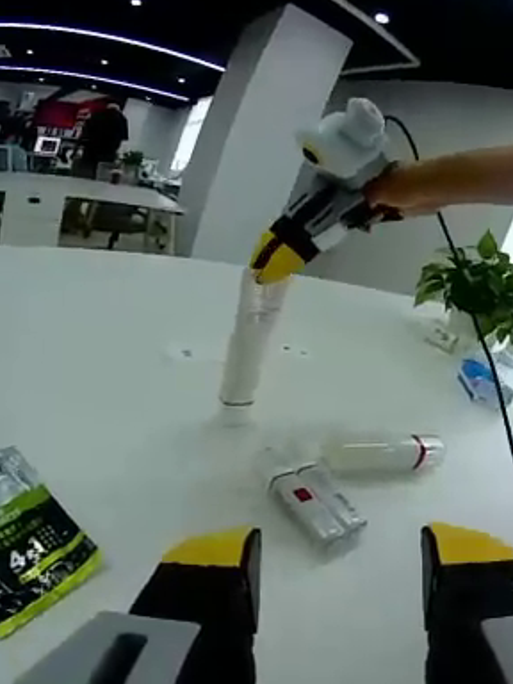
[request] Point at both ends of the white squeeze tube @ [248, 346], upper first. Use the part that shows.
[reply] [265, 272] and [233, 420]
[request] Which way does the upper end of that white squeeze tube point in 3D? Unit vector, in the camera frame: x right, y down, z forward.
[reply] [0.20, -0.90, -0.38]
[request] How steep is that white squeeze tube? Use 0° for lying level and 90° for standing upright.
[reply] 87 degrees.
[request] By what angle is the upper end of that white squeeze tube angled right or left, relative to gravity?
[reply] Left by 3 degrees.
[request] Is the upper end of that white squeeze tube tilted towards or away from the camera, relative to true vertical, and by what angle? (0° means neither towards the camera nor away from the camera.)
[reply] 0 degrees.
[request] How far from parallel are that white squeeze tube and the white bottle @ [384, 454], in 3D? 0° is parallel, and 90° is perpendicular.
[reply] 89 degrees.
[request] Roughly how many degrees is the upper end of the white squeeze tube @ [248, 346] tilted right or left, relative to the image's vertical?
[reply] Right by 12 degrees.
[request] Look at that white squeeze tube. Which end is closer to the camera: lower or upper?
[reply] The upper end.
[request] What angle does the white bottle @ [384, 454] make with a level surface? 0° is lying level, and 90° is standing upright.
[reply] 3 degrees.
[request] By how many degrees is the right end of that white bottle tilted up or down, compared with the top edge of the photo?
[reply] Up by 2 degrees.
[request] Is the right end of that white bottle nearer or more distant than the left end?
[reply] More distant.
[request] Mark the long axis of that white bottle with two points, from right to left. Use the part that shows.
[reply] [444, 452] and [323, 455]
